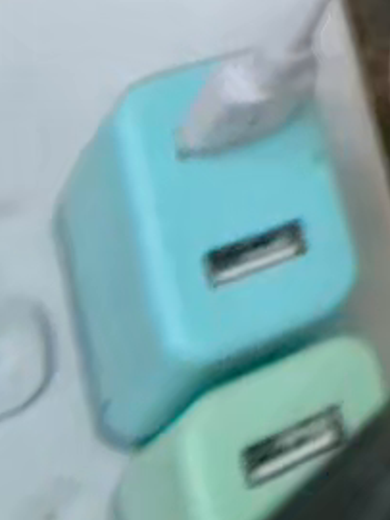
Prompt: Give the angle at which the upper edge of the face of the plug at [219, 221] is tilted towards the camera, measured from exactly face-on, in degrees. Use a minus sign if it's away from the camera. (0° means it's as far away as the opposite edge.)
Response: -14

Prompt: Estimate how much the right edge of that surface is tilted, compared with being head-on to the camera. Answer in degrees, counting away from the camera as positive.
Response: 7

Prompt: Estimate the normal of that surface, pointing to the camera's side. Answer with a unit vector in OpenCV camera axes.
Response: (0.11, -0.22, -0.97)

